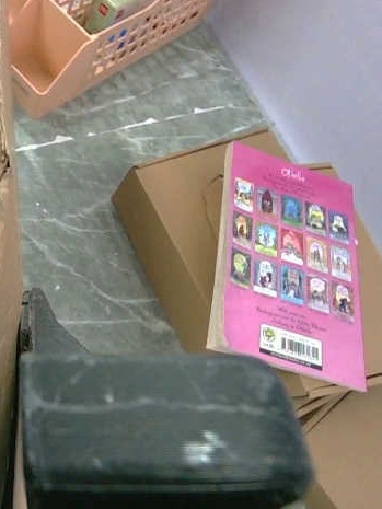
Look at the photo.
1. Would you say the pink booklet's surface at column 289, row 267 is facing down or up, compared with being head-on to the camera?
Up.
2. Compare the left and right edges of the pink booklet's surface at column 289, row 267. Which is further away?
The right edge.
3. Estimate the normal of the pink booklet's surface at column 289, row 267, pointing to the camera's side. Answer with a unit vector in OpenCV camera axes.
x=0.48, y=-0.36, z=-0.80
